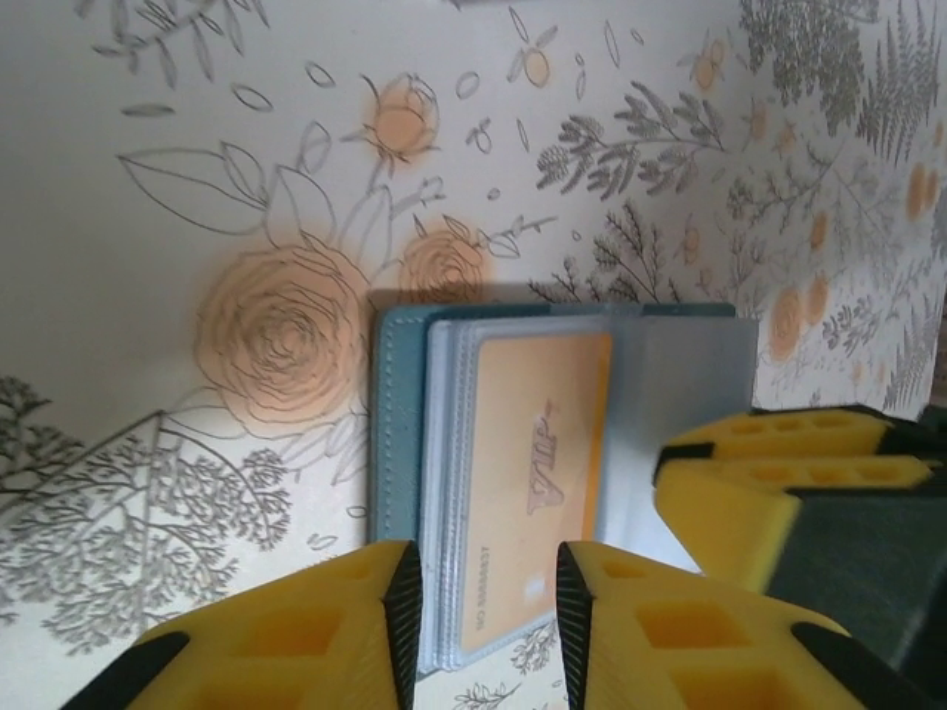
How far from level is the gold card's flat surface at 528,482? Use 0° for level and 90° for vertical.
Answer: 2°
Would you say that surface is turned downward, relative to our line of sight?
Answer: yes
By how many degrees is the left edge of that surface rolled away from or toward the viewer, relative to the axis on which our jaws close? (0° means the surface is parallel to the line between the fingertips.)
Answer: 40° toward
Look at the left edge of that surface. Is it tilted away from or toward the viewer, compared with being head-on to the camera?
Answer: toward
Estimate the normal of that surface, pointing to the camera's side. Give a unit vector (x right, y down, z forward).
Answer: (0.62, 0.17, -0.76)
